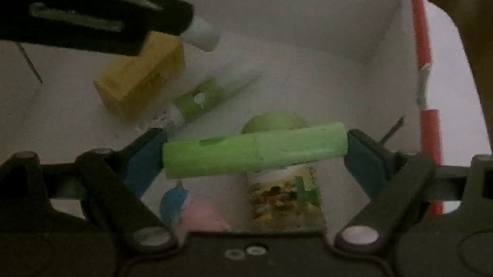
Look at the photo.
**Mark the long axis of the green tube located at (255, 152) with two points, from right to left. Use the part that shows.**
(347, 138) and (163, 161)

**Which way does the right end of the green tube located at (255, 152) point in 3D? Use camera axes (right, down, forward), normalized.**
x=0.99, y=-0.12, z=0.03

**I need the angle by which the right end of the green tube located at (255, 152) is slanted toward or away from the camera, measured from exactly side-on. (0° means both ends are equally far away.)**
away by 3°

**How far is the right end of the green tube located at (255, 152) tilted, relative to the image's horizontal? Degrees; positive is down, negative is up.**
-7

